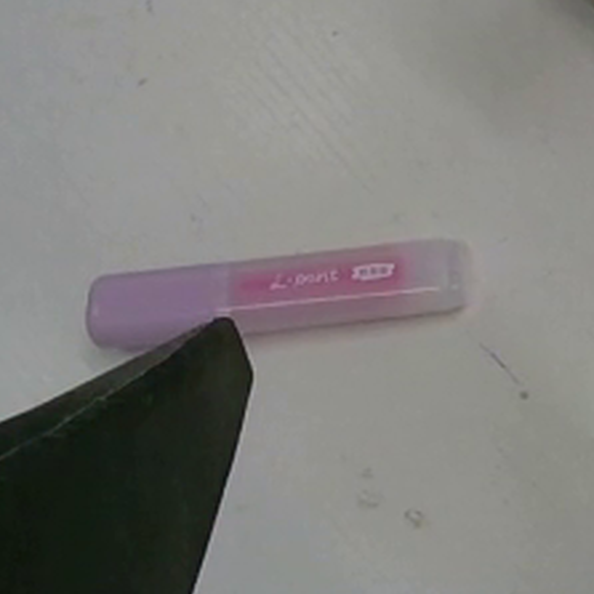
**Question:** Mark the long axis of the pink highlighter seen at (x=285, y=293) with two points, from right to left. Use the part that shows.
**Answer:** (x=470, y=275) and (x=85, y=312)

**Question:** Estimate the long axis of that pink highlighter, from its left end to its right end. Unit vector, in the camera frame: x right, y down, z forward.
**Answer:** x=0.97, y=-0.09, z=-0.21

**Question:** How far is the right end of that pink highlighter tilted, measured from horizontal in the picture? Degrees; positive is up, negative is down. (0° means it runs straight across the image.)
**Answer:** 6

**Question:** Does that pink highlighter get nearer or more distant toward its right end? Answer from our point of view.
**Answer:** Nearer

